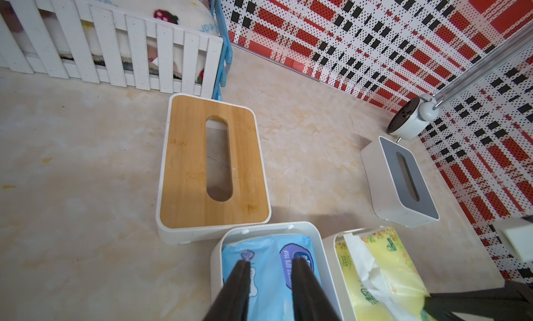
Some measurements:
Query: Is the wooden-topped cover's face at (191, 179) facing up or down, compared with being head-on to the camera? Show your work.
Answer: Normal (right, down, forward): (0.41, -0.52, -0.75)
Result: up
